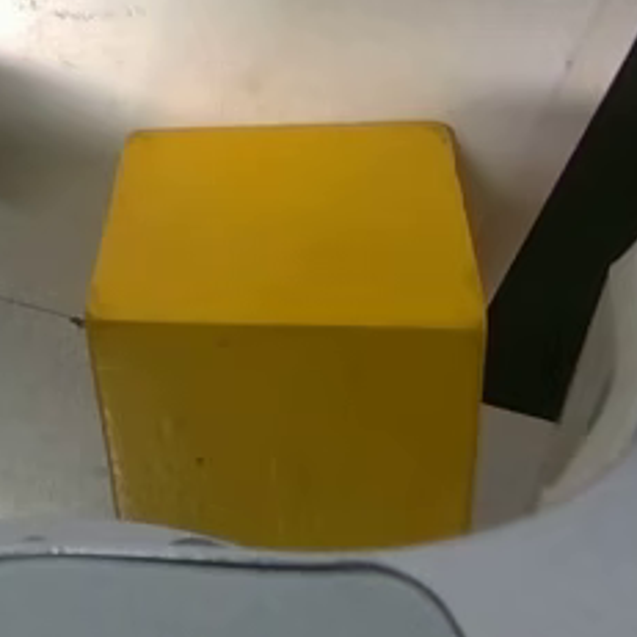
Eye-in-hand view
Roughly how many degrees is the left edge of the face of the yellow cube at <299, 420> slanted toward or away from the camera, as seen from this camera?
2° toward the camera

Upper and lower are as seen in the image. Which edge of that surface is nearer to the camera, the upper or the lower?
the upper edge

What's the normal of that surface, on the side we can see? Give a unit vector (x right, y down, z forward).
[0.05, 0.58, -0.81]

